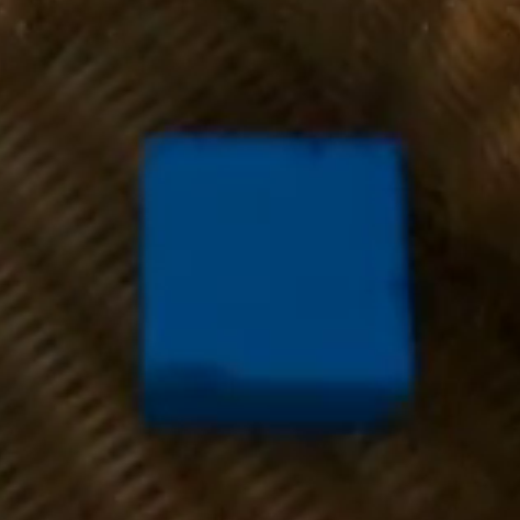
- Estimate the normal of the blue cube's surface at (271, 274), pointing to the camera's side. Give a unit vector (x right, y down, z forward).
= x=0.09, y=-0.29, z=-0.95
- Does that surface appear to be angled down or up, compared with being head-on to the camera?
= up
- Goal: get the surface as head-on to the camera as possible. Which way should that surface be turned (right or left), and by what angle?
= turn it left by 6°
